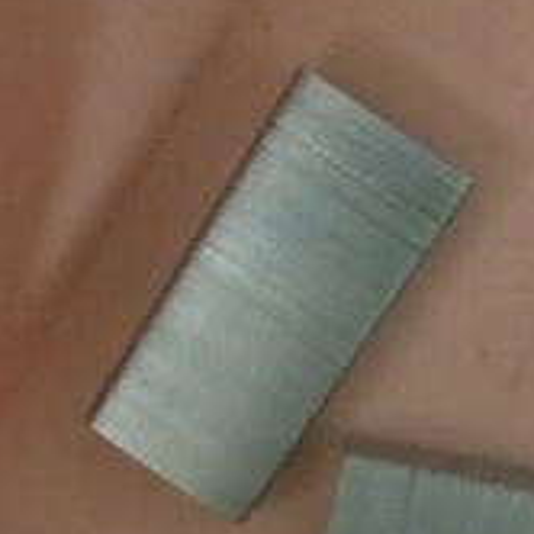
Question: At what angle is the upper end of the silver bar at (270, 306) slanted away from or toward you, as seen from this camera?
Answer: 4 deg toward me

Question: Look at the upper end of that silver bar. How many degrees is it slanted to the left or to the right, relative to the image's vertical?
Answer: 30 deg to the right

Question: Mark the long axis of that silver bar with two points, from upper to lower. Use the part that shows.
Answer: (381, 117) and (167, 481)

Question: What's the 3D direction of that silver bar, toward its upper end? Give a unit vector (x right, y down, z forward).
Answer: x=0.51, y=-0.86, z=-0.05

